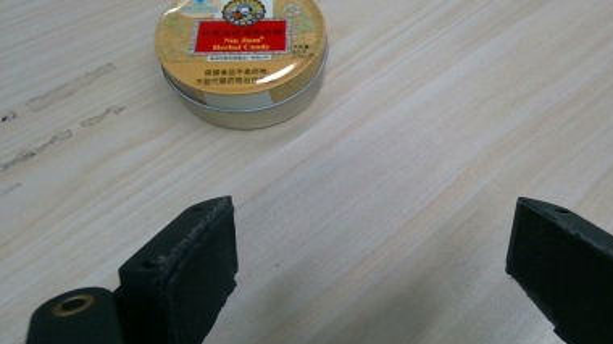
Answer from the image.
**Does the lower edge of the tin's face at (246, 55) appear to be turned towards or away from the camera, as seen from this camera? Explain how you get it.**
Normal (right, down, forward): [-0.05, -0.48, -0.88]
Result: towards

